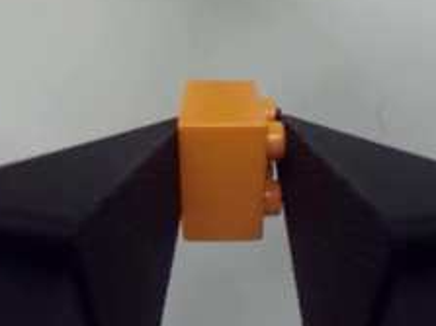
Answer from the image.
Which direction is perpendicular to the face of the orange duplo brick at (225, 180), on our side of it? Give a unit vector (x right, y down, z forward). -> (-0.04, 0.47, -0.88)
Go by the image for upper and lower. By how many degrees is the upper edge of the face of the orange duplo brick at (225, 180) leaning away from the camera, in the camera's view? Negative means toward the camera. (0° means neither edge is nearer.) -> -30
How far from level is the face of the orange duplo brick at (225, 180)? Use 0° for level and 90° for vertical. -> 23°
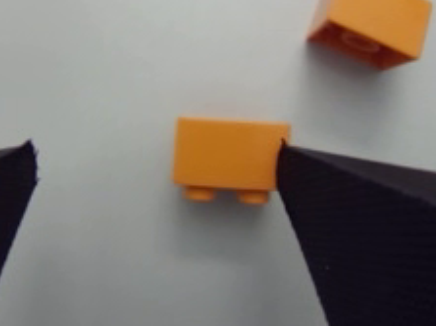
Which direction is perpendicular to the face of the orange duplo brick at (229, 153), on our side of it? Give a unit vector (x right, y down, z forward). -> (0.02, 0.13, -0.99)
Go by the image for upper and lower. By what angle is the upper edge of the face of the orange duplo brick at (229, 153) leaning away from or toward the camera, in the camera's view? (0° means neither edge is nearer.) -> toward the camera by 6°
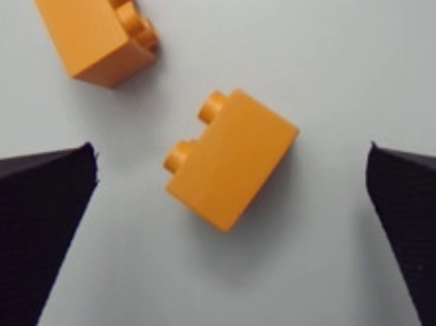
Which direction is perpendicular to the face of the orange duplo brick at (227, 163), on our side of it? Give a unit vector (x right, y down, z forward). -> (-0.03, 0.08, -1.00)
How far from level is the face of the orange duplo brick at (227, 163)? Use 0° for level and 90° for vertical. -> 5°
